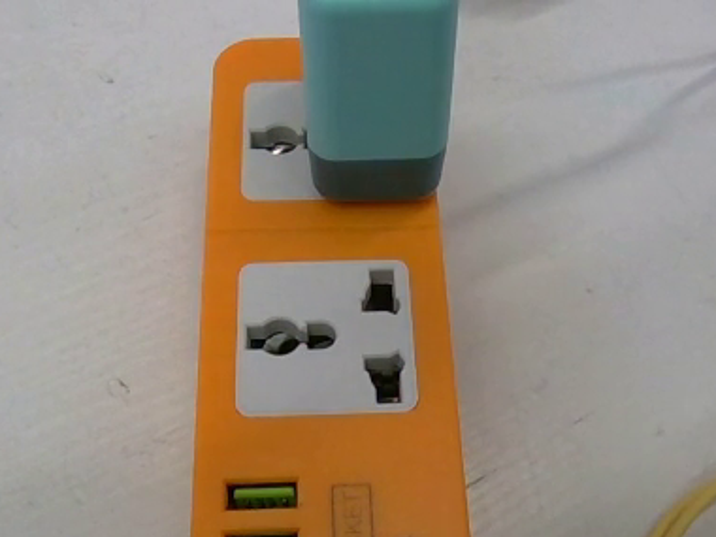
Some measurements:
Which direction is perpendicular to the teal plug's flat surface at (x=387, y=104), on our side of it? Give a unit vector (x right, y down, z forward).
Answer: (0.02, 0.67, -0.74)
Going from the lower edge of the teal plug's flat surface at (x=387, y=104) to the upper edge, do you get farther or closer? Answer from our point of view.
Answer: closer
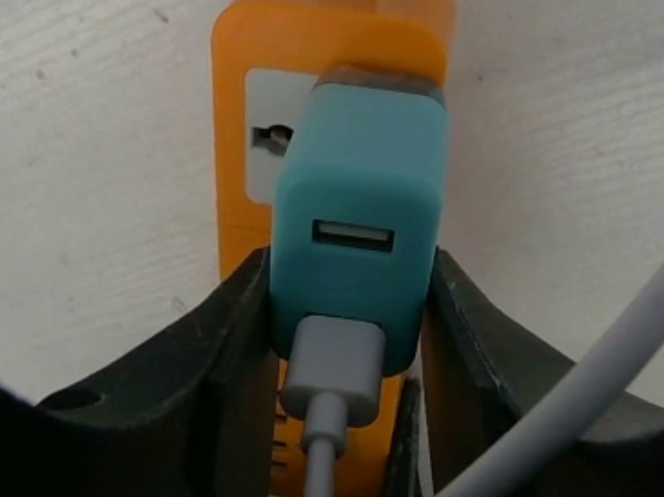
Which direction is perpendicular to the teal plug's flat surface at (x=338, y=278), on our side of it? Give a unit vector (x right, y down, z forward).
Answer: (-0.10, 0.51, -0.86)
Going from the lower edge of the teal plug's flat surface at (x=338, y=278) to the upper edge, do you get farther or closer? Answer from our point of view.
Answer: closer
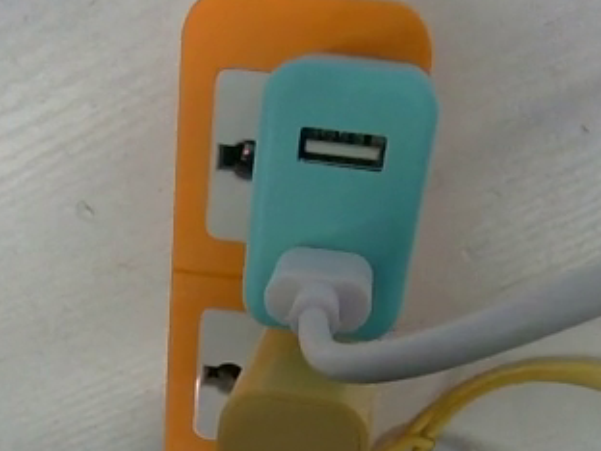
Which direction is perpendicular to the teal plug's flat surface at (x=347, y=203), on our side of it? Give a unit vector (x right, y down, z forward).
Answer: (-0.10, 0.19, -0.98)
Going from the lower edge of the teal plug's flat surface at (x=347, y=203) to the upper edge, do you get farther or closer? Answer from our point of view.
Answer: closer
